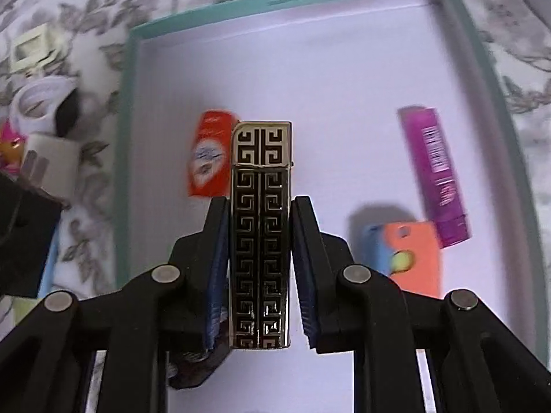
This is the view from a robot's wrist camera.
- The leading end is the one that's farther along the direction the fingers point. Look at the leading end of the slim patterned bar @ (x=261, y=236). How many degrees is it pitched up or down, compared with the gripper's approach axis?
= up by 63°
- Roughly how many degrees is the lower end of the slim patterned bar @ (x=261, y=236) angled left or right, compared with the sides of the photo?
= 0°
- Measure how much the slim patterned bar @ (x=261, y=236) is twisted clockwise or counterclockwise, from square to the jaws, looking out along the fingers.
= 0°
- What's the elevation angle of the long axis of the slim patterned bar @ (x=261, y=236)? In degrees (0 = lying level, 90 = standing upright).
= 11°
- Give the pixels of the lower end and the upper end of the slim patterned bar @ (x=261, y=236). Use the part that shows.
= (x=259, y=349) and (x=261, y=121)
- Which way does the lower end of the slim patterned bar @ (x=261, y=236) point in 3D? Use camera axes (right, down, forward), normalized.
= (0.00, 1.00, 0.04)
